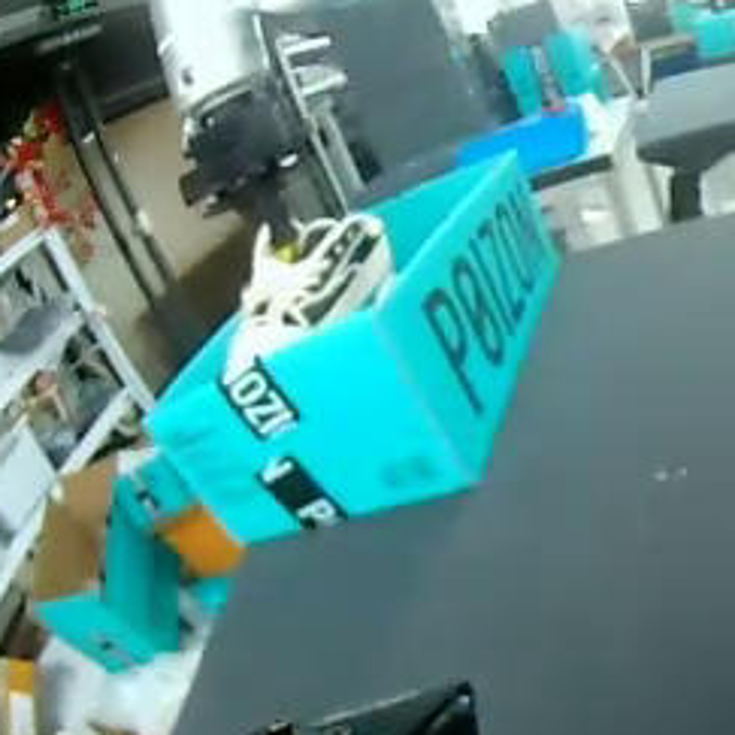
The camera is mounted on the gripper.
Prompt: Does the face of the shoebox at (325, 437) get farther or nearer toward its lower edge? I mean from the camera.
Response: Farther.

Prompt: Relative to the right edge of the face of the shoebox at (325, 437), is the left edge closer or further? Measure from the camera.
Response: Further.

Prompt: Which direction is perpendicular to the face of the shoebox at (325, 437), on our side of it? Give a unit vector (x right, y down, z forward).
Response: x=-0.36, y=0.54, z=-0.76

